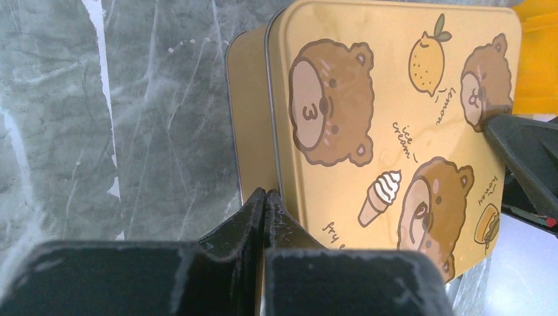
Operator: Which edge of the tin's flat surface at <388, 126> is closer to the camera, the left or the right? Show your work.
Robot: Normal (right, down, forward): [0.47, 0.14, -0.87]
Result: left
